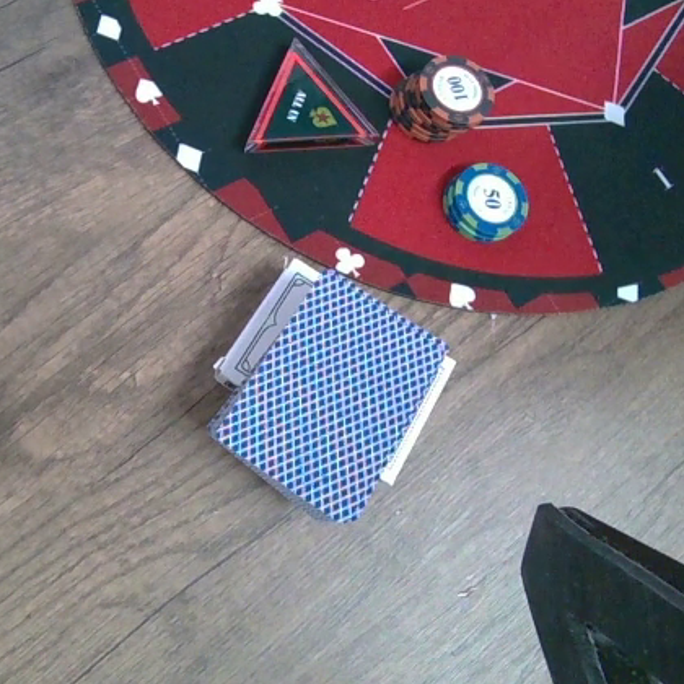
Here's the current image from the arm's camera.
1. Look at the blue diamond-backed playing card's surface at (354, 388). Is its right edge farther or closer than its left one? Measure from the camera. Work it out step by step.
Normal (right, down, forward): x=0.26, y=-0.19, z=-0.95
Result: Farther.
